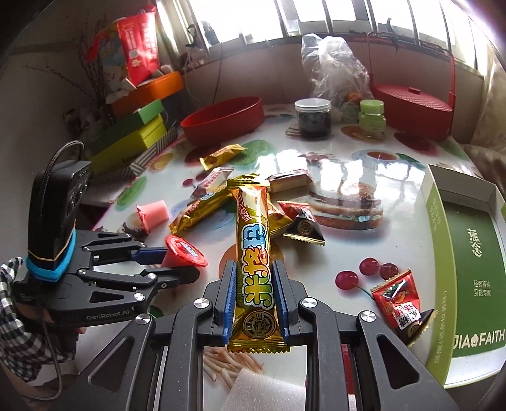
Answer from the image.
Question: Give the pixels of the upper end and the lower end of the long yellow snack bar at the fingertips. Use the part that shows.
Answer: (252, 174) and (256, 353)

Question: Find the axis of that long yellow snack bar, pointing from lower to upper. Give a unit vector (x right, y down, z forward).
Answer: x=-0.02, y=-0.79, z=0.61

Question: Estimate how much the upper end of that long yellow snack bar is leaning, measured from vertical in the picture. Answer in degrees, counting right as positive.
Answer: -1

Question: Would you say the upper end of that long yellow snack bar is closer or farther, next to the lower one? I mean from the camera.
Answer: Farther

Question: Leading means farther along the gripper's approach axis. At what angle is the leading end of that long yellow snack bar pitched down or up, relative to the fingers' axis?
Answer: Up by 41°

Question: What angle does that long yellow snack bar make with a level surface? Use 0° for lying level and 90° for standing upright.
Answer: 9°

